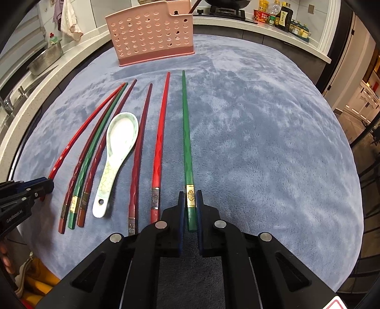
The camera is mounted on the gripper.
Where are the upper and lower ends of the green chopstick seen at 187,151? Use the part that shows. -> 183,70 and 192,231
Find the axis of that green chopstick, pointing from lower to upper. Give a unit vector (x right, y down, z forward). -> (-0.06, -0.85, 0.52)
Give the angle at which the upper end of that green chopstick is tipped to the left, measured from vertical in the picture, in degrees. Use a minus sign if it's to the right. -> 3
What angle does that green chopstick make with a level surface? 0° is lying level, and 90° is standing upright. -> 1 degree
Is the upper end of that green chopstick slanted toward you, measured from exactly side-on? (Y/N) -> N
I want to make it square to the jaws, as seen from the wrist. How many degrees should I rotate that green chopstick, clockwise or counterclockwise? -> Turn it CW by 5 degrees
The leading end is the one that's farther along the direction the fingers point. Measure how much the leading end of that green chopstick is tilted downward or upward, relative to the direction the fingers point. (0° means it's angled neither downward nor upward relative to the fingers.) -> Up by 46 degrees
